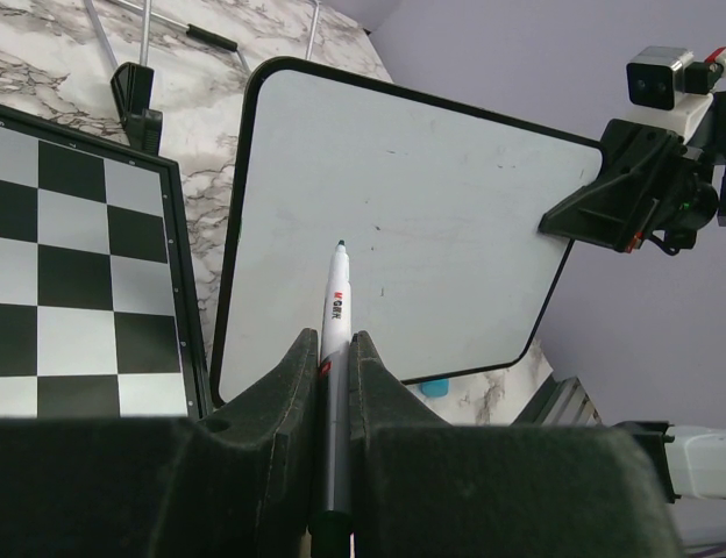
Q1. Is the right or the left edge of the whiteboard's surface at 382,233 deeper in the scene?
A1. Right.

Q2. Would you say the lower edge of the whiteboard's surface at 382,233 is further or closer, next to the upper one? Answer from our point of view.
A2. Further.

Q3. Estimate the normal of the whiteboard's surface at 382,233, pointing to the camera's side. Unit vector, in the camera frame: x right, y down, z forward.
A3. [0.50, 0.41, -0.76]

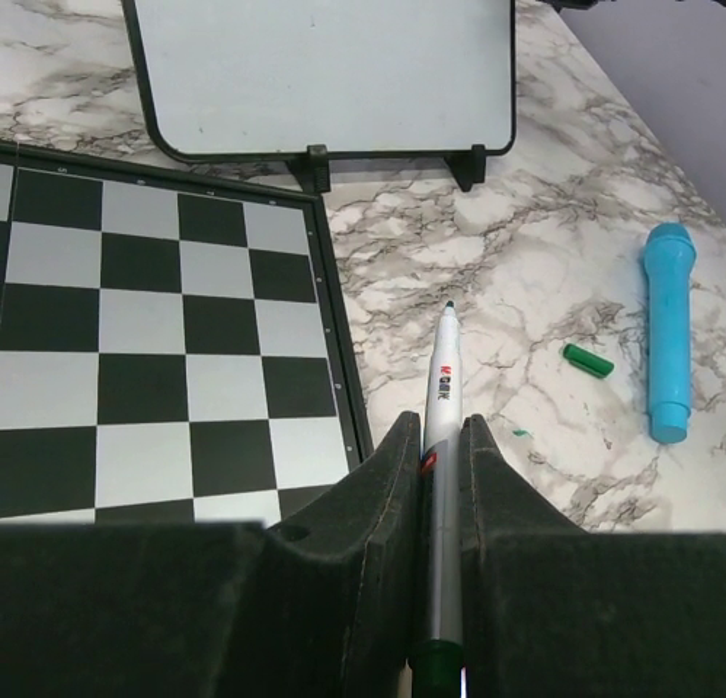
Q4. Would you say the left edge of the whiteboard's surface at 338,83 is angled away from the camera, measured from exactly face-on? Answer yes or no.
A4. No.

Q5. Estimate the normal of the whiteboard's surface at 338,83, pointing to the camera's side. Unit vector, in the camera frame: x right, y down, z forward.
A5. [0.53, 0.21, -0.82]

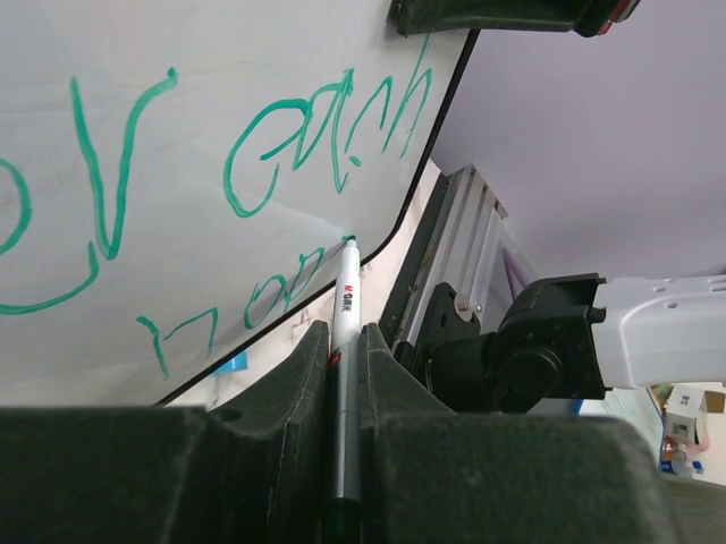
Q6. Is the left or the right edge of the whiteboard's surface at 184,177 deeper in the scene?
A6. Right.

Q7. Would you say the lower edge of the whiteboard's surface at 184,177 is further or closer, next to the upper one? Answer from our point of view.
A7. Further.

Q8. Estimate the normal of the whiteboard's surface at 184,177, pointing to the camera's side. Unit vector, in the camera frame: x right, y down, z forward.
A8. [0.69, 0.64, -0.33]

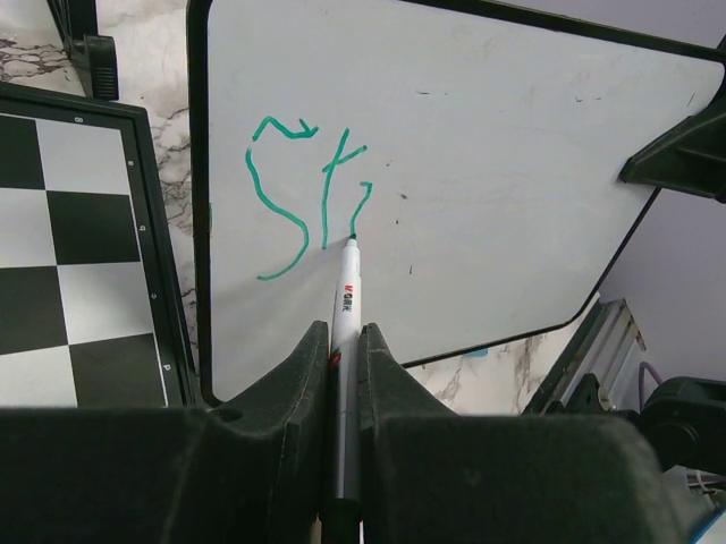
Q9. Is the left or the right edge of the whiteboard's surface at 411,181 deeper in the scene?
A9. Right.

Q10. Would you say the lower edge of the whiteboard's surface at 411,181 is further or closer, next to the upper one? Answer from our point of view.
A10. Further.

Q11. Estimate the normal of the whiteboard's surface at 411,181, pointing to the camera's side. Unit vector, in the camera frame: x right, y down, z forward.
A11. [0.42, 0.61, -0.68]

